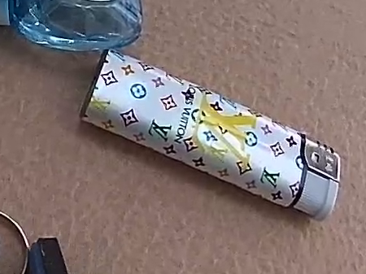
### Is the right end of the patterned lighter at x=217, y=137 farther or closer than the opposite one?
Farther.

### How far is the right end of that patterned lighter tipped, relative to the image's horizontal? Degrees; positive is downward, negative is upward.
24

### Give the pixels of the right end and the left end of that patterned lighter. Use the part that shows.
x=339, y=194 and x=92, y=84

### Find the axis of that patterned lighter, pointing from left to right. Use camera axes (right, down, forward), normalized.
[0.90, 0.38, 0.22]

